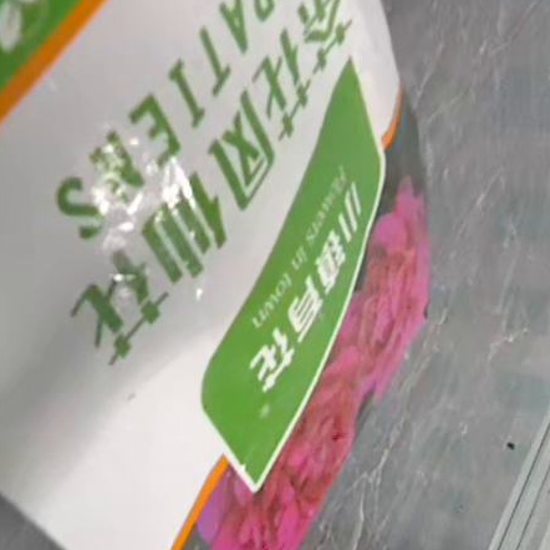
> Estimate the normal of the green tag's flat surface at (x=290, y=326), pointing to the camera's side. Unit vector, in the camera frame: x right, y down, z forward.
(0.84, 0.21, -0.51)
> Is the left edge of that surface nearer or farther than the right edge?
Nearer.
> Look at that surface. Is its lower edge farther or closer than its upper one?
Farther.
